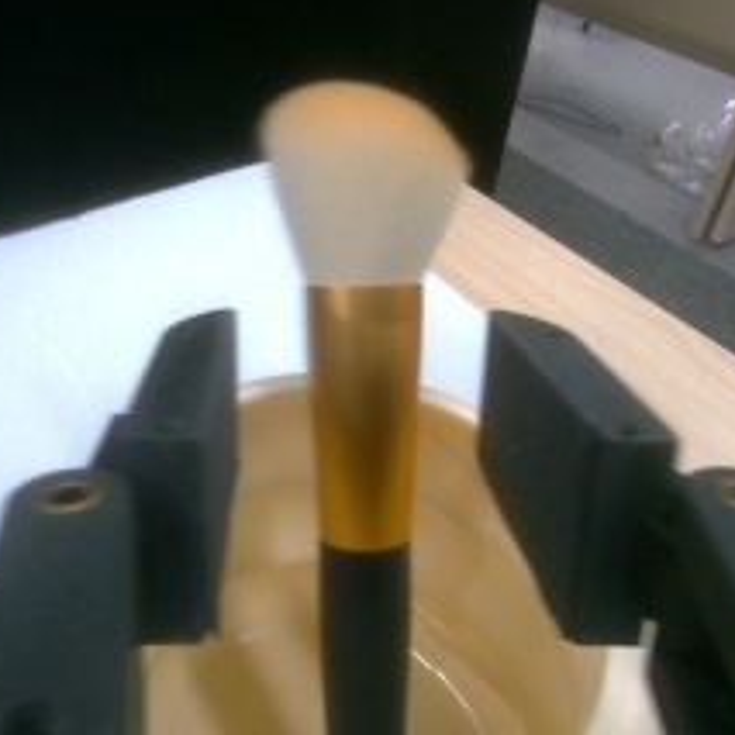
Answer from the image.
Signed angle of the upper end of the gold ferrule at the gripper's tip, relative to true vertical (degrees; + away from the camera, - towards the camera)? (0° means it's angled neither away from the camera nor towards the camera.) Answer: 32
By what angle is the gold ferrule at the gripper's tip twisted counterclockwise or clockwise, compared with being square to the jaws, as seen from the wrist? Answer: 0°
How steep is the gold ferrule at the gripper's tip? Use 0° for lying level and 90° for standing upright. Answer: 58°
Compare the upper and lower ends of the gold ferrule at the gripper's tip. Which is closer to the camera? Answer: upper
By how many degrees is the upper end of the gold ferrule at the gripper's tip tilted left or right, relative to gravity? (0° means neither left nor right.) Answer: 7° left
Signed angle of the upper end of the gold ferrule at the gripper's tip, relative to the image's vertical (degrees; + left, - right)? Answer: -1
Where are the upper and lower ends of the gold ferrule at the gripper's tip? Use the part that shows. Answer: x=371, y=283 and x=365, y=551
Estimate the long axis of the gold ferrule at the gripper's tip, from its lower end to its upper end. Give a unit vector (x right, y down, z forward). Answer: [0.02, -0.98, -0.19]
